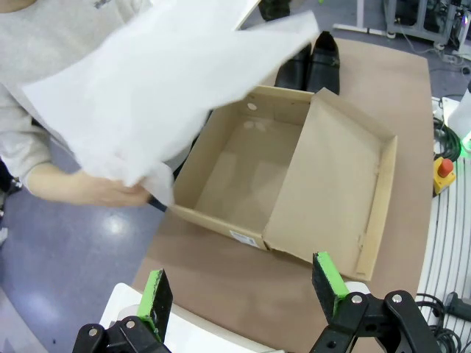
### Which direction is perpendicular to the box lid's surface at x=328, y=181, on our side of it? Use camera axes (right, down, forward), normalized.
(0.29, -0.25, -0.92)

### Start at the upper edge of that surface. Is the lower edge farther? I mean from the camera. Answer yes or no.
No.

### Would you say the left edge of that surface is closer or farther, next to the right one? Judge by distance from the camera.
Closer.

